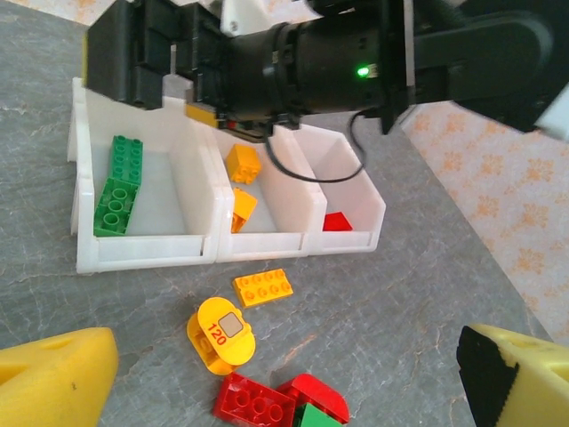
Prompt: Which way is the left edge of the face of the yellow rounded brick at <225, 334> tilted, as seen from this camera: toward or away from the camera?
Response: toward the camera

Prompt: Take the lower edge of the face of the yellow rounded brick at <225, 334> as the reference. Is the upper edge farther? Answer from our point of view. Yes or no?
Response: yes

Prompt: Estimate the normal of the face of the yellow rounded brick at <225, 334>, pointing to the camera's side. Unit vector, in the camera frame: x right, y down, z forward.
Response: (0.47, -0.59, -0.65)

